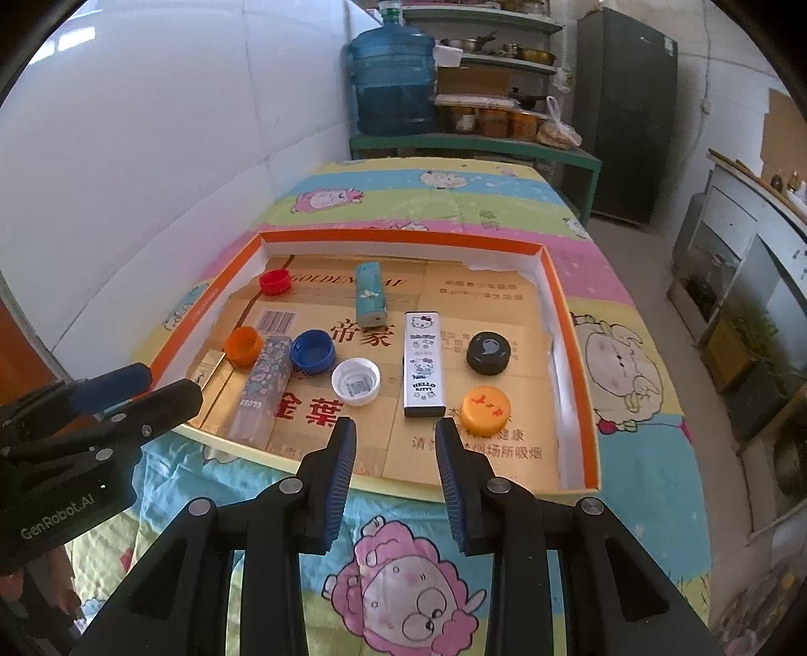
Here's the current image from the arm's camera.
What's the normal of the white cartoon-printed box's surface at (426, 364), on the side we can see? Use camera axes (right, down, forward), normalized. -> (-0.05, -0.67, -0.74)
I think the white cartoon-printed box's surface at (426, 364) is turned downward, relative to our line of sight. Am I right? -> No.
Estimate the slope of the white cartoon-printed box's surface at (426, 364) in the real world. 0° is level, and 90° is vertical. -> 4°.
